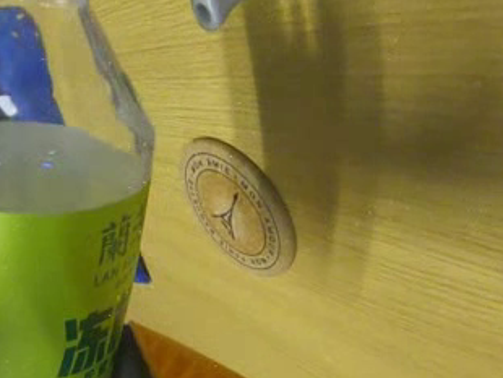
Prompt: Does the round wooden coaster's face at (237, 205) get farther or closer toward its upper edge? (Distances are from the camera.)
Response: Closer

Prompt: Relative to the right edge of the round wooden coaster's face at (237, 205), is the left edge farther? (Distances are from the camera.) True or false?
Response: True

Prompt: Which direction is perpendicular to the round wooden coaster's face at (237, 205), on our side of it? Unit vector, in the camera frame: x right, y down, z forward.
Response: (-0.68, 0.52, -0.51)

